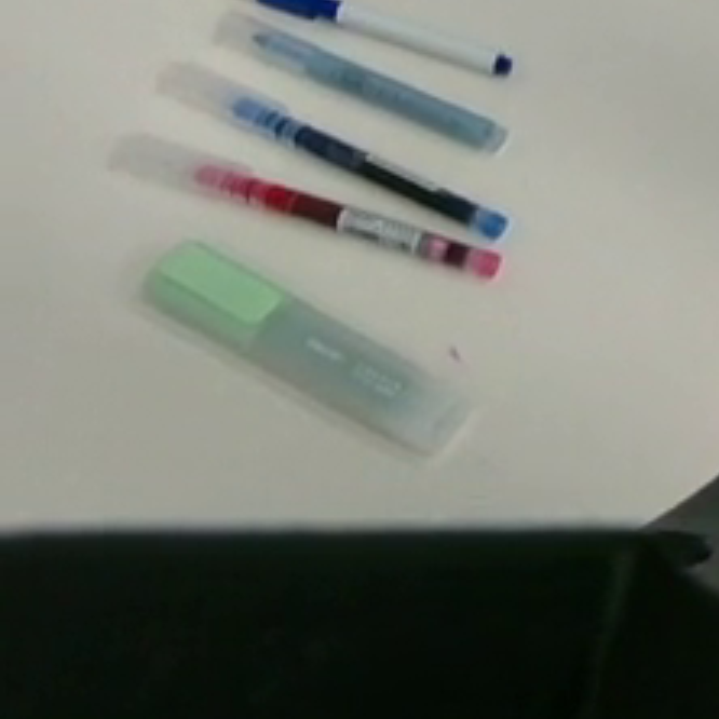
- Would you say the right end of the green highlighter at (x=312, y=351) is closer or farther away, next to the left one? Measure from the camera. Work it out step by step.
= Ends: right (x=452, y=434); left (x=159, y=262)
Axis, left to right (right, down, forward): (0.78, 0.53, -0.33)
Result: closer
